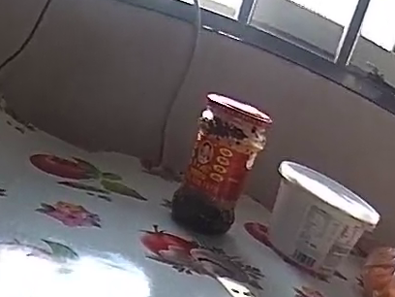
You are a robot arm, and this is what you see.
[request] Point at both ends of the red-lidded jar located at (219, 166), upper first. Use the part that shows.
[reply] (242, 102) and (195, 230)
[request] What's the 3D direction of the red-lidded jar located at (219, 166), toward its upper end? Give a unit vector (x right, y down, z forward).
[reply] [0.34, -0.92, -0.20]
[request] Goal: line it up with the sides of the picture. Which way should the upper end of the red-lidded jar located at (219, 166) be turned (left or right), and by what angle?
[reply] Turn it left by 20 deg
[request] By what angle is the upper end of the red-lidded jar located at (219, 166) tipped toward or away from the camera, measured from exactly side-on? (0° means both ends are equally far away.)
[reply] Toward by 13 deg
